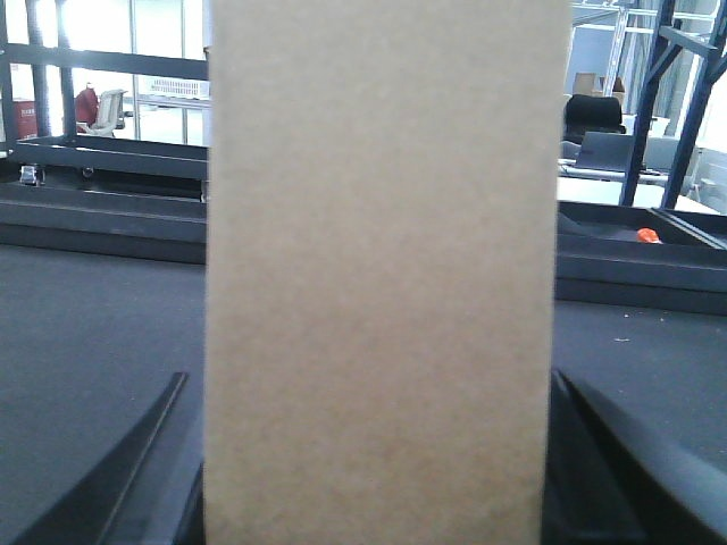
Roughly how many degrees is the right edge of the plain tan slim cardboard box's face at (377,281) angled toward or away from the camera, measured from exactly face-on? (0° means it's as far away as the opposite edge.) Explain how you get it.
Normal (right, down, forward): [0.00, 0.08, -1.00]
Result: away by 1°
